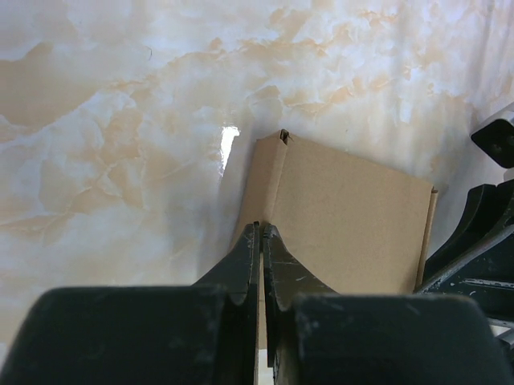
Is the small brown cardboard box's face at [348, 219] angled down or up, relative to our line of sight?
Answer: down
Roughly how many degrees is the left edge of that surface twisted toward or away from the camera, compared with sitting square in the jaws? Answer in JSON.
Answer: {"direction": "toward", "degrees": 31}
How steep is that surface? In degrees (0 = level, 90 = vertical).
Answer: 5 degrees
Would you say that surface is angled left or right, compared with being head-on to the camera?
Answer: right
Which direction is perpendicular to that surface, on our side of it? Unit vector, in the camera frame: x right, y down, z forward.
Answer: [0.48, 0.10, -0.87]
